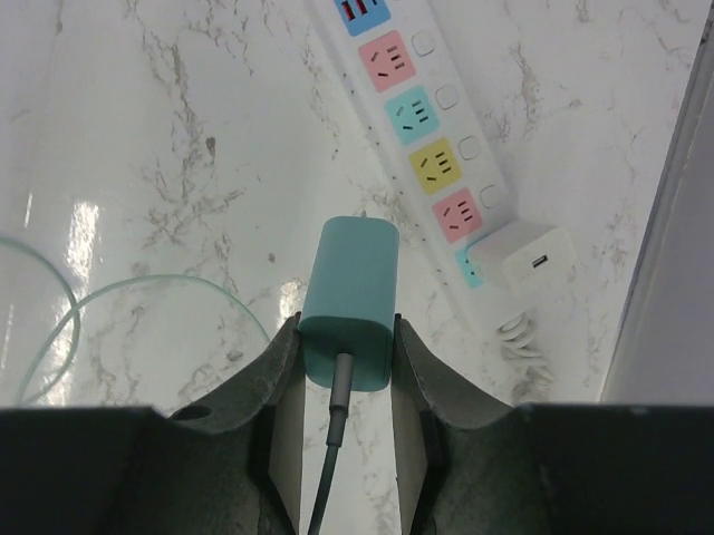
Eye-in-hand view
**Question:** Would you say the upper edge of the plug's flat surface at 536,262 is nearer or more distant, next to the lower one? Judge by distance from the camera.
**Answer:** Nearer

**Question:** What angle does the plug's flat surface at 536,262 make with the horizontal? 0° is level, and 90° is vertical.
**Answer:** 3°

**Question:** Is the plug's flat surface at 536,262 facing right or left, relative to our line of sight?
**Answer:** Right

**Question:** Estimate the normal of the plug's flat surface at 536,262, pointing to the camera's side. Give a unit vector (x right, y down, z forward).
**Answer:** [0.21, 0.17, -0.96]

